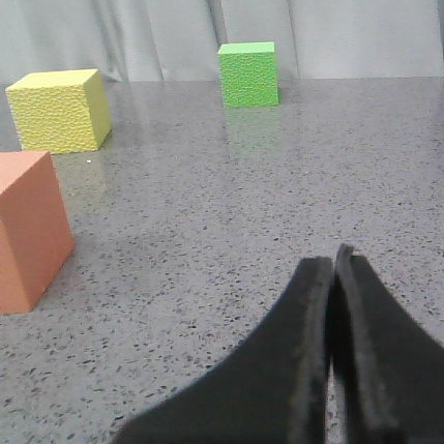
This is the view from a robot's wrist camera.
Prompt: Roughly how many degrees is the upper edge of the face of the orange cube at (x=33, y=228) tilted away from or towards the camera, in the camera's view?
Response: 5° away.

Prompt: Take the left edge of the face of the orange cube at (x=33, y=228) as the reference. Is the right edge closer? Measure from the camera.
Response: Nope.

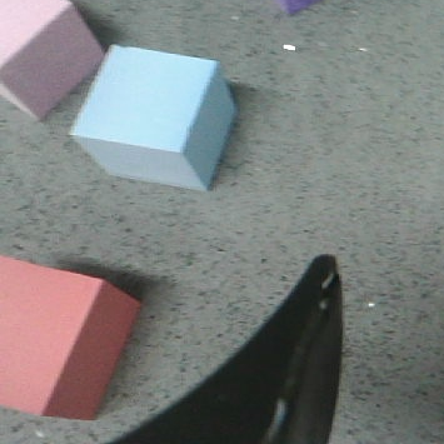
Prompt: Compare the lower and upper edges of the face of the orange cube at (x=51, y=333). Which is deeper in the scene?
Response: Upper.

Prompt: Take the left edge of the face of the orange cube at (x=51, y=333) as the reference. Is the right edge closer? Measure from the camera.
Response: Yep.

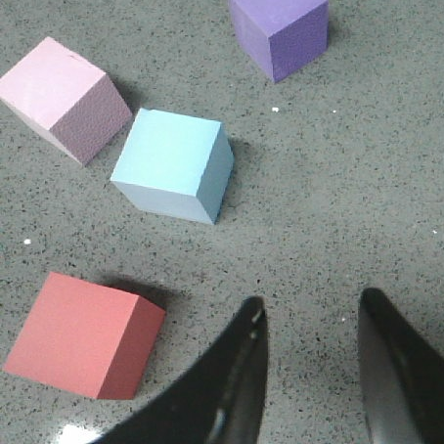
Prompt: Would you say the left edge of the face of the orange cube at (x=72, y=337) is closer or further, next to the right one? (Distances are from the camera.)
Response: Further.

